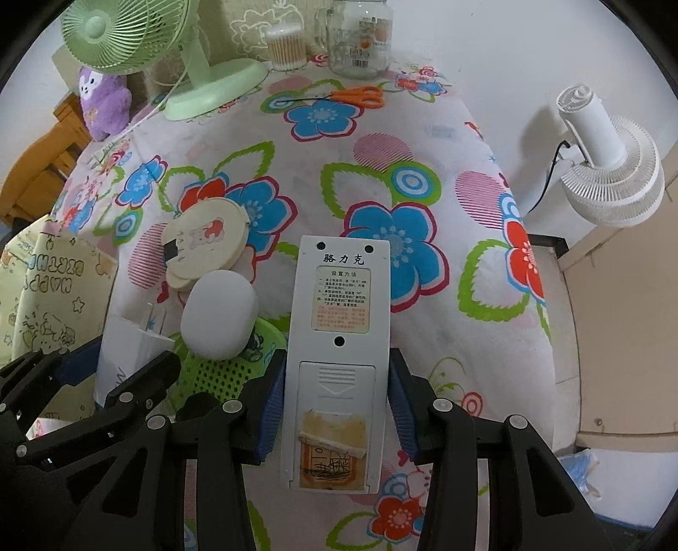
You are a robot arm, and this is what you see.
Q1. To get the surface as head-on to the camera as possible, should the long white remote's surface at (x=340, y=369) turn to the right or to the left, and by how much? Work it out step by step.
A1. Normal (right, down, forward): [-0.01, -0.37, -0.93]
Result: 0 deg

